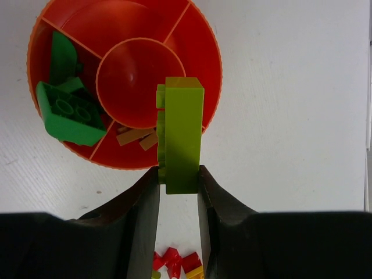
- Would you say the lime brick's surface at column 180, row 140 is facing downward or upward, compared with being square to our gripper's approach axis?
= Upward.
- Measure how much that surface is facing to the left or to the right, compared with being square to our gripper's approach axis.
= 8 deg to the right.
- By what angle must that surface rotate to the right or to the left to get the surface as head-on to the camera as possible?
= Turn it 6 deg to the left.
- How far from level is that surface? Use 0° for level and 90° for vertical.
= 16 deg.
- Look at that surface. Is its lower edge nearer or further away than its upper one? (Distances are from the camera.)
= Further away.
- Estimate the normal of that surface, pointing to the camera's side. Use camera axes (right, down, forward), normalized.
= [0.11, 0.41, -0.90]
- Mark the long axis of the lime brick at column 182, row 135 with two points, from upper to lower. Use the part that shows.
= column 184, row 77 and column 180, row 194
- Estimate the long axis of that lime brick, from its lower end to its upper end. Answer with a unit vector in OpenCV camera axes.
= [0.04, -0.91, -0.41]
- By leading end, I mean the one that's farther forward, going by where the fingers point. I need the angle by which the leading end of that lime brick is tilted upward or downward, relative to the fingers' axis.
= 65 deg upward.
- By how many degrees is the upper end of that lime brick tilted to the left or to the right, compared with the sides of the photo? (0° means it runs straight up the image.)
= 2 deg to the right.
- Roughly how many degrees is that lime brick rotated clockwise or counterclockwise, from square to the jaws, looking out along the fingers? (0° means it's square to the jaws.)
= 4 deg clockwise.
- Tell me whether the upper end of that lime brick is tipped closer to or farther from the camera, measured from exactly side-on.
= Closer to the camera.
